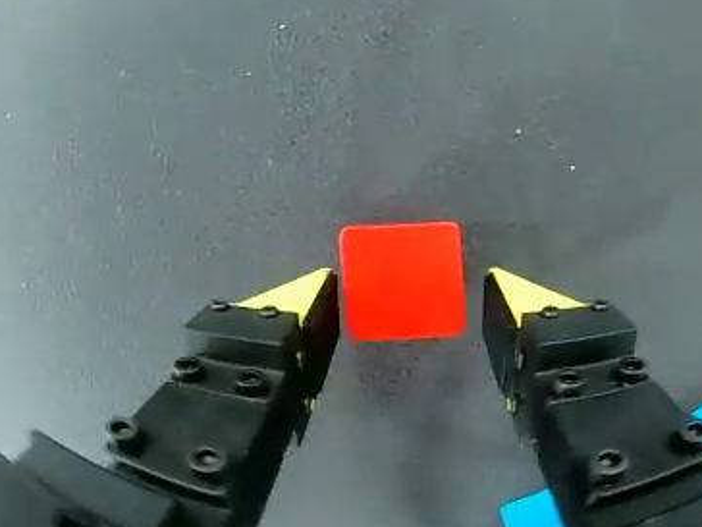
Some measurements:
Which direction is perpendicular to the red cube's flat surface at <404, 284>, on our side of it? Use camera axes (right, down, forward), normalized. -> [-0.10, 0.11, -0.99]
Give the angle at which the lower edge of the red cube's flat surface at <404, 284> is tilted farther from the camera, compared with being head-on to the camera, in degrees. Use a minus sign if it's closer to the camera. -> 9
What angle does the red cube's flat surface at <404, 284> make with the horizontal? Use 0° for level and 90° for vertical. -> 1°
